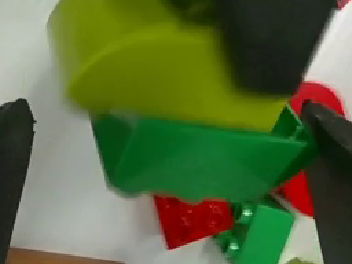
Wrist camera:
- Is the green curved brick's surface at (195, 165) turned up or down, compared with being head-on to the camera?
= down
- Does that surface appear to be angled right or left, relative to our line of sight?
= right
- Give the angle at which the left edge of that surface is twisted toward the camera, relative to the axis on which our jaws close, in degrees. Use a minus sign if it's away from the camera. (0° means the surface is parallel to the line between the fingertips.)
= 10
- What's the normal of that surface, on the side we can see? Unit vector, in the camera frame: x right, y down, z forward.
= x=0.17, y=0.79, z=-0.59
